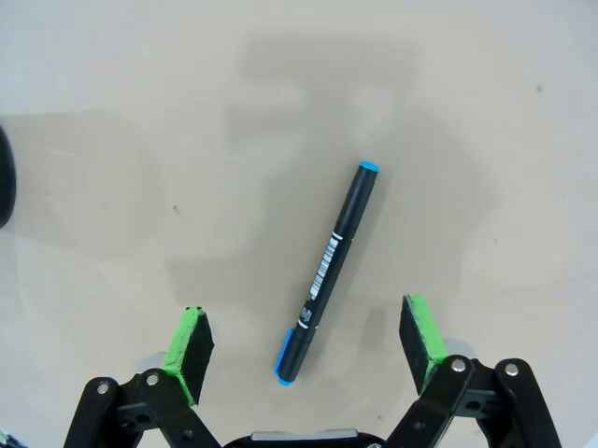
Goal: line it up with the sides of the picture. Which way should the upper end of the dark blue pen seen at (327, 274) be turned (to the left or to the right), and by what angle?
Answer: turn it left by 22°
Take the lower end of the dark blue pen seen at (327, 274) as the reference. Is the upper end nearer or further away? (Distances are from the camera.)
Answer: nearer
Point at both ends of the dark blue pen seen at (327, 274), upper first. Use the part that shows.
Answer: (370, 162) and (280, 383)
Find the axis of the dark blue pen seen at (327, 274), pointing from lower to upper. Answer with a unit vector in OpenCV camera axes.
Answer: x=0.31, y=-0.90, z=-0.30
